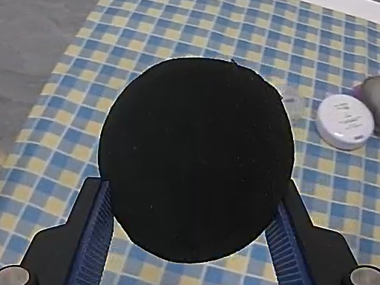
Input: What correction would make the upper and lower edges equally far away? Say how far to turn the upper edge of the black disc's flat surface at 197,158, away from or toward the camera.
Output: Turn it away from the camera by 7°.
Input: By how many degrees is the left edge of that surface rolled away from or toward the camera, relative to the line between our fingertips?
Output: Away by 9°.
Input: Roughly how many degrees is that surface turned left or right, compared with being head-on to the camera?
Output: Left by 6°.
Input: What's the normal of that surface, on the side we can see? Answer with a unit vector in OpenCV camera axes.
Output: [-0.13, 0.09, -0.99]
